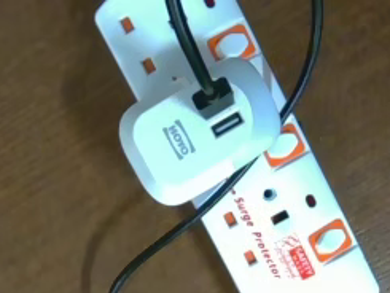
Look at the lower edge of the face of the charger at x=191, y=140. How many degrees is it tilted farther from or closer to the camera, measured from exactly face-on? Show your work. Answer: Normal (right, down, forward): (-0.04, -0.04, -1.00)
Result: Closer by 3°.
